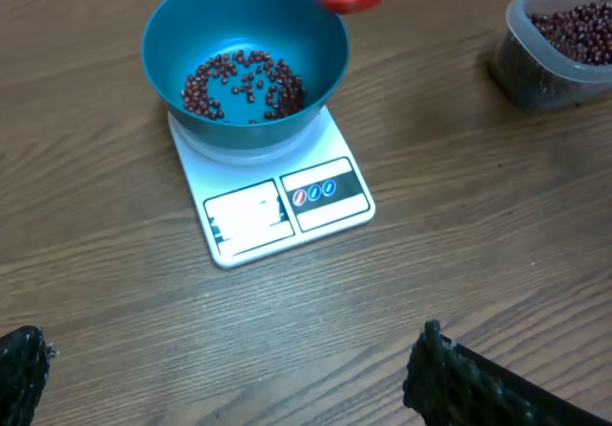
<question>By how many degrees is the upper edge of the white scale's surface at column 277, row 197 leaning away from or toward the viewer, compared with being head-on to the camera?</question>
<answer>20° away</answer>
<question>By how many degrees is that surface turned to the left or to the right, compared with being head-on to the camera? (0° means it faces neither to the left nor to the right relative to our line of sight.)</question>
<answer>7° right</answer>
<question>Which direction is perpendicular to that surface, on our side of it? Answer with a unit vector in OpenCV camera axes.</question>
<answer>(0.19, -0.30, -0.93)</answer>
